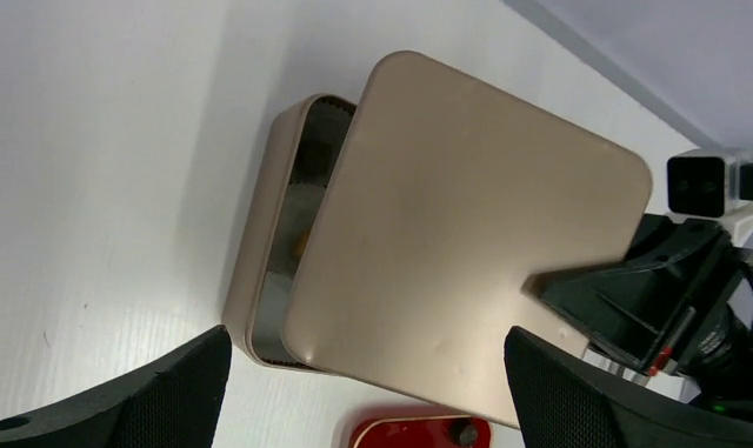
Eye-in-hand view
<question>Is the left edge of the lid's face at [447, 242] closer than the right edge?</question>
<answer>yes</answer>
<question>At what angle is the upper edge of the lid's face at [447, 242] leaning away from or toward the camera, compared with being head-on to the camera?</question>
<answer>1° away</answer>
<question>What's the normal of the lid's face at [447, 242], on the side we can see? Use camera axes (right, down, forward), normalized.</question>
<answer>x=0.16, y=-0.06, z=-0.99</answer>
